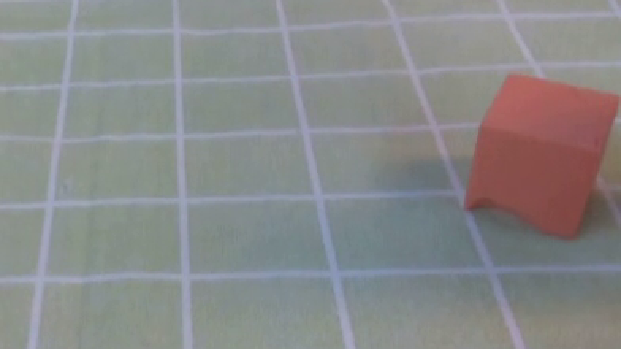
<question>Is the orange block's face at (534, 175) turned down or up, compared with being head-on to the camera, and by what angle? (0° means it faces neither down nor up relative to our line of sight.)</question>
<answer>32 deg down</answer>
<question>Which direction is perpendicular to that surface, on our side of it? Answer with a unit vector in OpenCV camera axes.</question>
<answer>x=-0.36, y=0.51, z=-0.78</answer>
